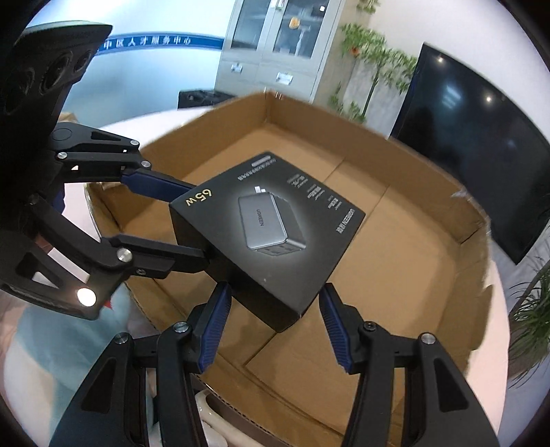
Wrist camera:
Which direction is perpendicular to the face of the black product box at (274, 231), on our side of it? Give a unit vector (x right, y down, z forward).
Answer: x=0.18, y=-0.61, z=-0.77
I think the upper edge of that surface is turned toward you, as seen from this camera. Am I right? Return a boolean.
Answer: false
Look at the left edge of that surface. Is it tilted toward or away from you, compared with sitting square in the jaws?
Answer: toward
